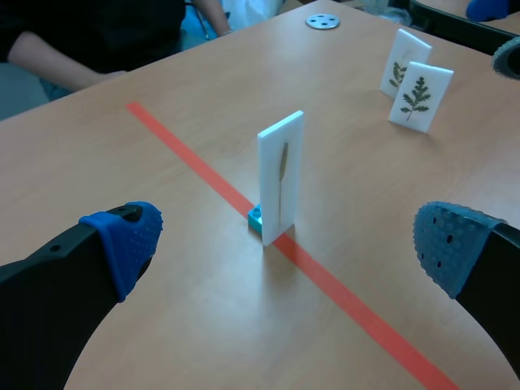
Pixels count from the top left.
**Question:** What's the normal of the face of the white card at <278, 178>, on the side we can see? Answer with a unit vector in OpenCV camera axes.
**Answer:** [0.70, 0.50, -0.51]

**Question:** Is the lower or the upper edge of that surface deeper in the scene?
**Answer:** Lower.

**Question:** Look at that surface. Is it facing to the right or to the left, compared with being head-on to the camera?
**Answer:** Right.

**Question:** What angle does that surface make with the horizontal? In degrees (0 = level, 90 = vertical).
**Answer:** 85°.

